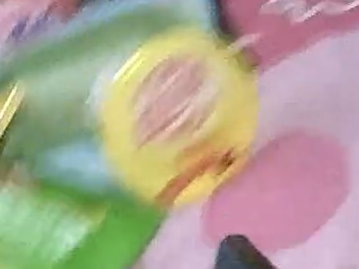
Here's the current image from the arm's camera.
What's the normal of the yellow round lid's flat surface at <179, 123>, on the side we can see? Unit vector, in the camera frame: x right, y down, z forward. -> x=0.40, y=0.17, z=-0.90
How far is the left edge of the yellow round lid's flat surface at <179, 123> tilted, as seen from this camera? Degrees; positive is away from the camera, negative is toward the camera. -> -24
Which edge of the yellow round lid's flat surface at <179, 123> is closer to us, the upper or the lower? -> the upper edge
